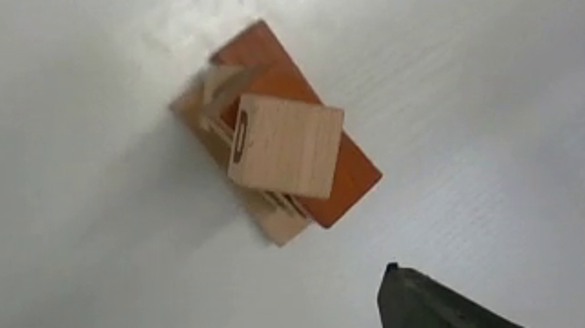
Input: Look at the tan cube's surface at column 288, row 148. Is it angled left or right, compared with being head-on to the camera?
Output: right
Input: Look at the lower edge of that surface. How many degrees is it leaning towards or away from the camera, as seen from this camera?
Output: away from the camera by 7 deg
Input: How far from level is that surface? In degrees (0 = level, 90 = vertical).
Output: 5 deg
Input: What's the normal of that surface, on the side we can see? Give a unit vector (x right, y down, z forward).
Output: (0.15, 0.13, -0.98)
